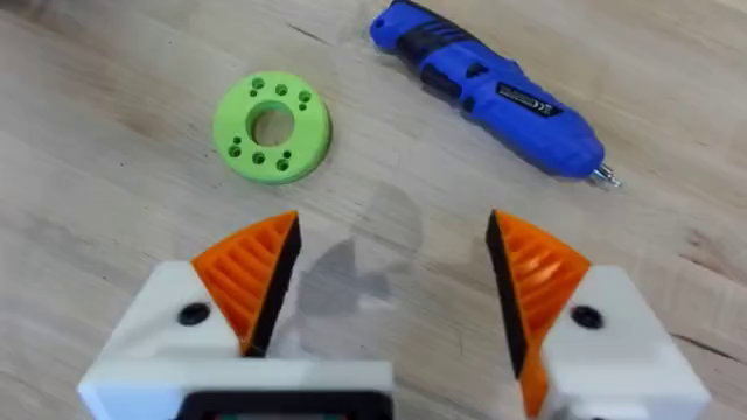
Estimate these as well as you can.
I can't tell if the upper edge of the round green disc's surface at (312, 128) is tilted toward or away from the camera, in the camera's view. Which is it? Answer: away
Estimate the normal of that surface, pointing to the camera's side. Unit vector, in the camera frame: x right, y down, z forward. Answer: [0.01, -0.14, -0.99]
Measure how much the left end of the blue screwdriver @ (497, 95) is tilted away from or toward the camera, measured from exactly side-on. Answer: away by 6°
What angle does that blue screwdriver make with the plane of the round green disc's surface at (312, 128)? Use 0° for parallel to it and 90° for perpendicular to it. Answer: 3°
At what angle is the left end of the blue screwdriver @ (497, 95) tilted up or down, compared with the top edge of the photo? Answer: up by 37°
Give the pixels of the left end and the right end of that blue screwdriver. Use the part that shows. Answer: (381, 7) and (618, 187)
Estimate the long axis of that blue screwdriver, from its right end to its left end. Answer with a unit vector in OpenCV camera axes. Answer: [-0.75, -0.64, 0.14]
